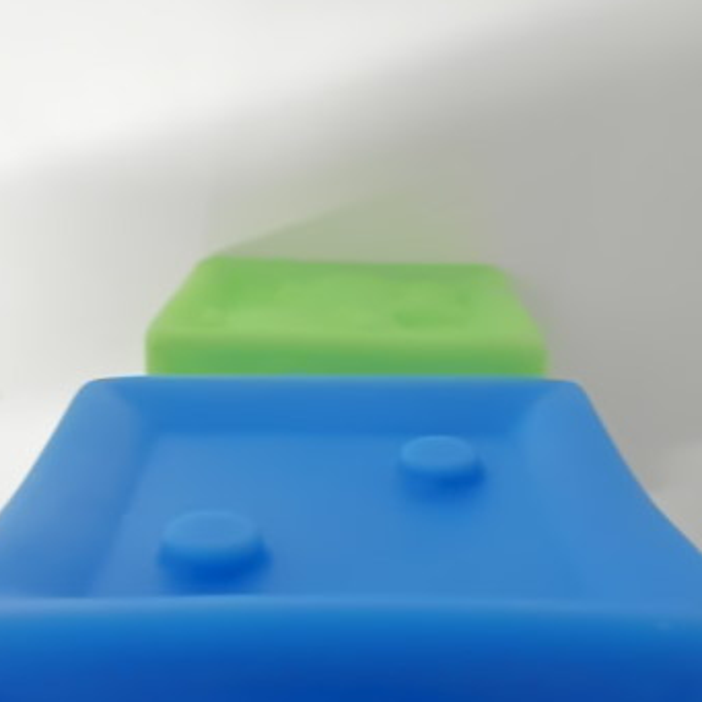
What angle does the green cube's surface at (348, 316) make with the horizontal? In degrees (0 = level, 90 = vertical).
88 deg

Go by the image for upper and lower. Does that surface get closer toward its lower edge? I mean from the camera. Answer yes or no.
yes

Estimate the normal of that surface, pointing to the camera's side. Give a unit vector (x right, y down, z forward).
(0.03, -0.96, -0.28)

